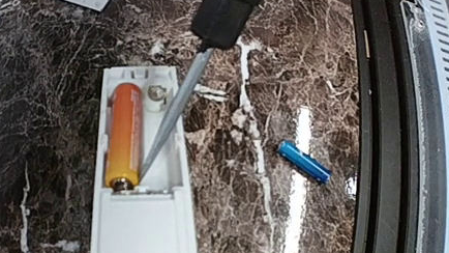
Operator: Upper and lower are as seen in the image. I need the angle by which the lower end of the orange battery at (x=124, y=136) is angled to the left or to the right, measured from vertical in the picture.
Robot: 2° left
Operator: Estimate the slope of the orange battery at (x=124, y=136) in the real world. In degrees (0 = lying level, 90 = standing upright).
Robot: 21°
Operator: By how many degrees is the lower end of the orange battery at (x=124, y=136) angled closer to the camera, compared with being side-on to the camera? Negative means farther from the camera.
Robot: 42
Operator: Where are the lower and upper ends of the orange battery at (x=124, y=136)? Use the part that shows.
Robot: (x=123, y=190) and (x=126, y=83)
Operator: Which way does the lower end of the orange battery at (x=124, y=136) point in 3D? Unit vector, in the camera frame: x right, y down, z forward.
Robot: x=0.16, y=0.74, z=-0.65
